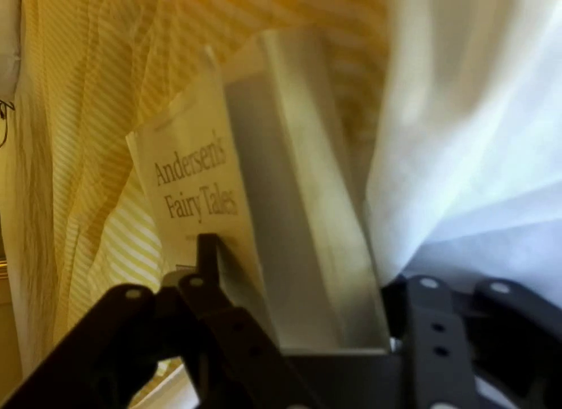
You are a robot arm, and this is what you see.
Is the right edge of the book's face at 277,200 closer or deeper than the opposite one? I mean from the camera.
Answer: Closer
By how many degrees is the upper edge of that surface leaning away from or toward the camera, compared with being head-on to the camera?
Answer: Toward by 10°
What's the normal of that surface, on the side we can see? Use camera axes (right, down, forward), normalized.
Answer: x=-0.65, y=0.14, z=-0.74
